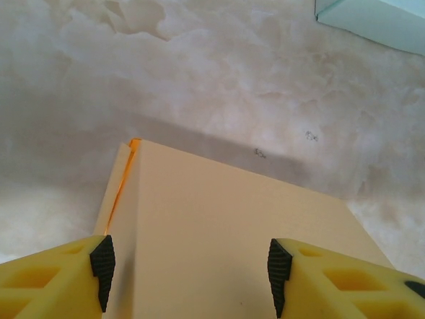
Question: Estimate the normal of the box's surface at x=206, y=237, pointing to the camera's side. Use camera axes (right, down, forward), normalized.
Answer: [0.48, -0.72, -0.51]

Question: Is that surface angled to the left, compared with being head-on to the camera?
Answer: no

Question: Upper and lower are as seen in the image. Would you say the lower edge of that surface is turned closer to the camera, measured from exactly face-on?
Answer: yes

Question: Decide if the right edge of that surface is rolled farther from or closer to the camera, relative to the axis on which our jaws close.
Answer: farther

